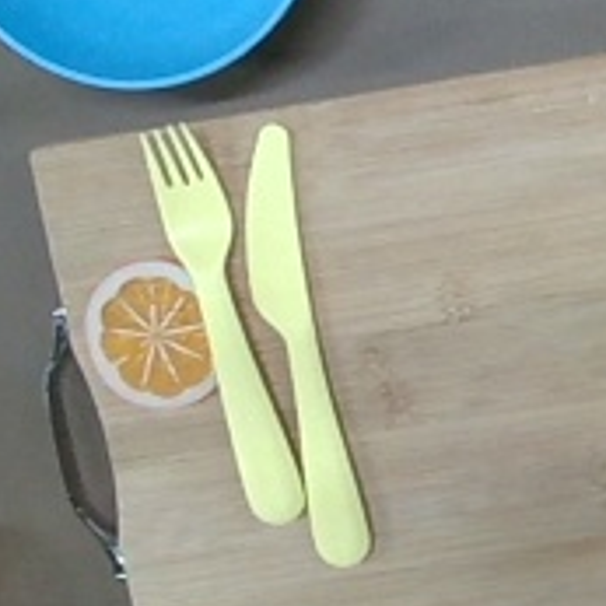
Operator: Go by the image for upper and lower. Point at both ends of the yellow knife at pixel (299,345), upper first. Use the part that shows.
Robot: (250,127) and (350,566)
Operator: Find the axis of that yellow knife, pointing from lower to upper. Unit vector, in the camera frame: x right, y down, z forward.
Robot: x=-0.22, y=-0.97, z=-0.12
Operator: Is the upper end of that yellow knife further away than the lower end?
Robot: No.
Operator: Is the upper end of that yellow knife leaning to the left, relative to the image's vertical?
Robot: Yes.
